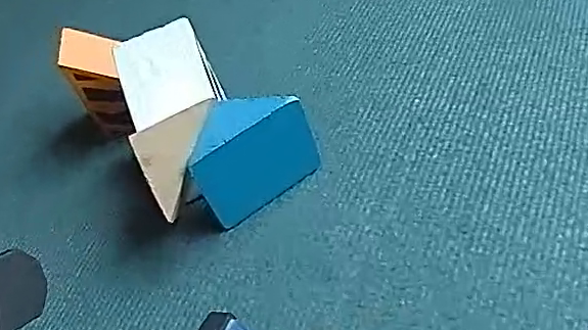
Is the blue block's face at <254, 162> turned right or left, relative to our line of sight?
Right
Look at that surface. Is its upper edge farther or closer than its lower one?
Closer
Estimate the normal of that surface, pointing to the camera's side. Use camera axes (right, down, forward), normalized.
(0.49, 0.48, -0.73)
